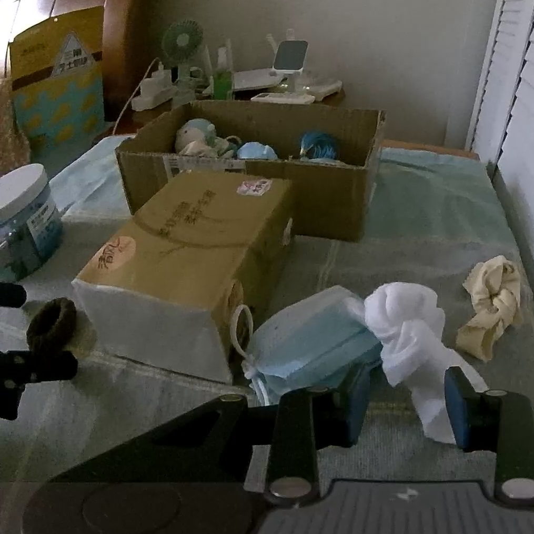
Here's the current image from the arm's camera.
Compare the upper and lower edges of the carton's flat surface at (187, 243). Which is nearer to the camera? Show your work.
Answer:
Normal (right, down, forward): x=-0.07, y=-0.76, z=-0.64
Result: the lower edge
